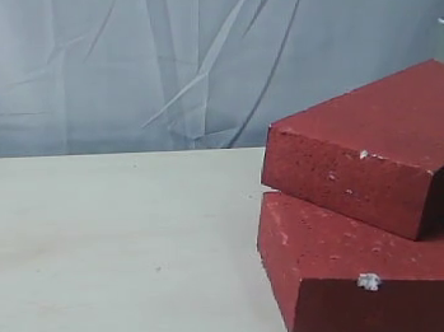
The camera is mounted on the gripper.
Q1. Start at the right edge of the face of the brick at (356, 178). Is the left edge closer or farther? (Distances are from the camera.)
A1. farther

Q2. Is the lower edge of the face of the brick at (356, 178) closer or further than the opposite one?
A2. further

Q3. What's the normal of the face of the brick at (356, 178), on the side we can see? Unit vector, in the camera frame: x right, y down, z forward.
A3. (-0.65, 0.22, -0.73)

